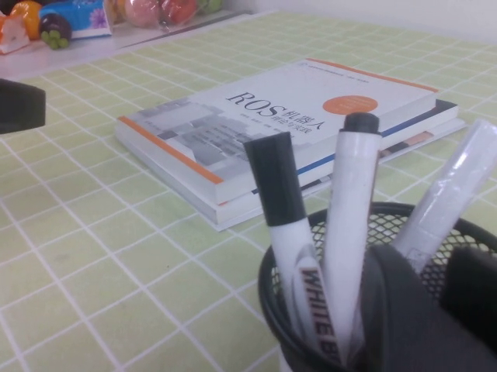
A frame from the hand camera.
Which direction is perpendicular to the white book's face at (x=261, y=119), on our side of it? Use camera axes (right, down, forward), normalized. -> [-0.07, -0.85, -0.52]
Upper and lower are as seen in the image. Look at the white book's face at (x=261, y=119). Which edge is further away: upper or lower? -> Upper
